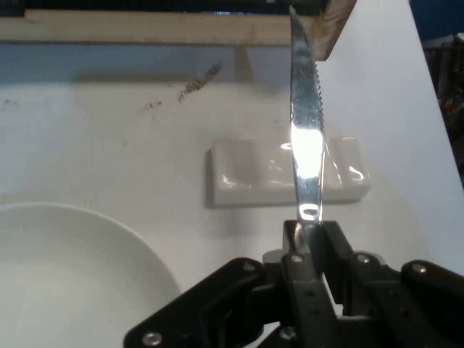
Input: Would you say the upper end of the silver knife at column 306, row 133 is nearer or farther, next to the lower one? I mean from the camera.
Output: farther
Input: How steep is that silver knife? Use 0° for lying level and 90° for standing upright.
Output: 7 degrees
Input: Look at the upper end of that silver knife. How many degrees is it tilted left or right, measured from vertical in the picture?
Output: left by 3 degrees
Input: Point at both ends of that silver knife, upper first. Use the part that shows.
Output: column 300, row 5 and column 312, row 254
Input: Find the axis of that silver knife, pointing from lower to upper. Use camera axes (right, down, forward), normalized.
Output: [0.00, -0.95, 0.30]
